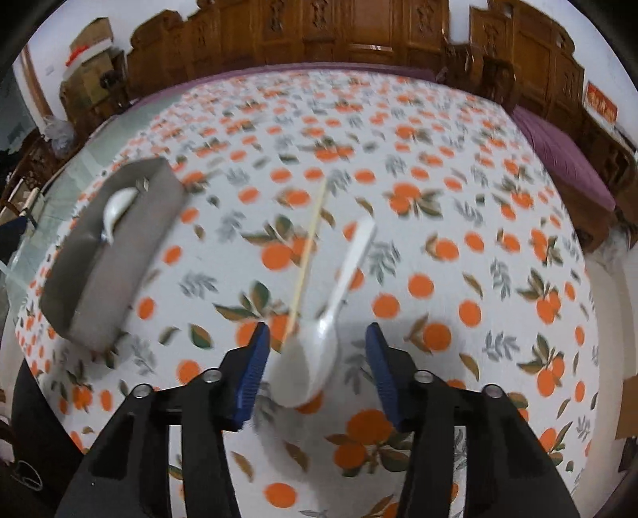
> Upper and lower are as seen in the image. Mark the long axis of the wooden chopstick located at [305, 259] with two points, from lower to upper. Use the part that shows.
[286, 342] and [325, 177]
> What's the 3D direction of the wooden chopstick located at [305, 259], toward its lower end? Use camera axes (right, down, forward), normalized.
[-0.17, 0.84, -0.51]
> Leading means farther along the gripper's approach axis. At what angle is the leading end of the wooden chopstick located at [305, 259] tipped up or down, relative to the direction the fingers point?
Up by 47°.
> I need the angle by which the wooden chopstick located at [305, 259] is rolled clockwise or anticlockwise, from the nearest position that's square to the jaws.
Clockwise by 14°.
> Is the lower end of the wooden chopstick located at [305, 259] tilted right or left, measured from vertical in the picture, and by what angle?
Left by 13°.
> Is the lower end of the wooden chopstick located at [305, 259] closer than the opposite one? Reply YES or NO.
YES
